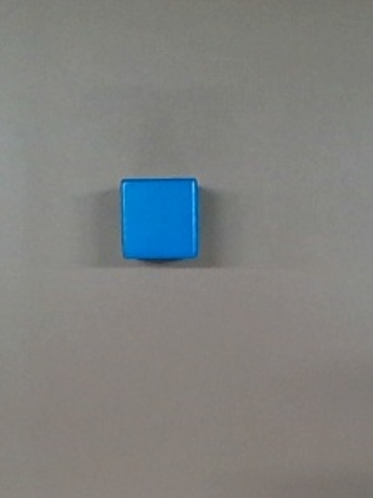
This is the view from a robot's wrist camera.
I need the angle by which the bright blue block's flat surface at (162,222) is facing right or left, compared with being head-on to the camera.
1 degree right
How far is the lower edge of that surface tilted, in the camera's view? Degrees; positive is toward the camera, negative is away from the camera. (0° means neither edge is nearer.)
2
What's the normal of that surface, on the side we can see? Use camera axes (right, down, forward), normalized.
(0.05, 0.01, -1.00)
